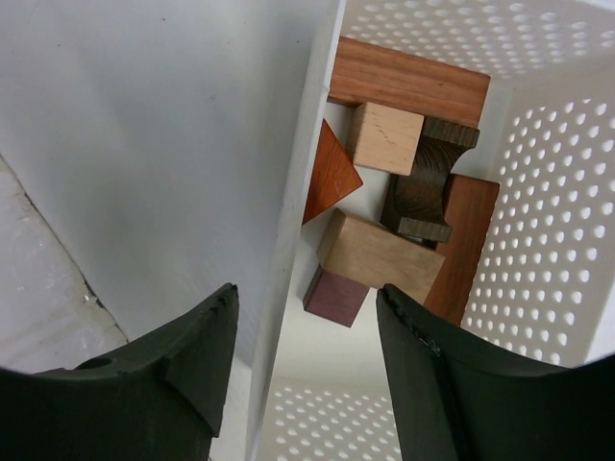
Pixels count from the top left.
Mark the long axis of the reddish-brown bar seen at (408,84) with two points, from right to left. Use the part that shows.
(486,100) and (333,68)
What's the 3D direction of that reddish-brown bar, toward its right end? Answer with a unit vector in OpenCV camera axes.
x=0.98, y=0.13, z=0.14
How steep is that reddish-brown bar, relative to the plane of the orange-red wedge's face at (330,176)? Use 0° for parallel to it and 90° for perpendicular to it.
1°
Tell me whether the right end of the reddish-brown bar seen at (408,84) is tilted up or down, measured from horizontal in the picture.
down
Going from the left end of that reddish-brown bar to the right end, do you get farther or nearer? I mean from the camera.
farther
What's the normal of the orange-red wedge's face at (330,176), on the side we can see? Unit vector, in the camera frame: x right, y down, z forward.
x=0.12, y=0.22, z=-0.97
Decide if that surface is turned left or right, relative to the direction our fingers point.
right
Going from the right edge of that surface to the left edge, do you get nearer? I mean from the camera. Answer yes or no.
yes
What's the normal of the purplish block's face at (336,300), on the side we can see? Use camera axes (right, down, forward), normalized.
x=0.06, y=0.30, z=-0.95
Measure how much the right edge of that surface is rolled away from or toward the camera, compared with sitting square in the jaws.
away by 4°
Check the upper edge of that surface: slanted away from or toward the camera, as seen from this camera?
toward
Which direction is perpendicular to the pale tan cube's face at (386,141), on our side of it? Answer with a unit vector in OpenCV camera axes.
x=0.11, y=0.21, z=-0.97
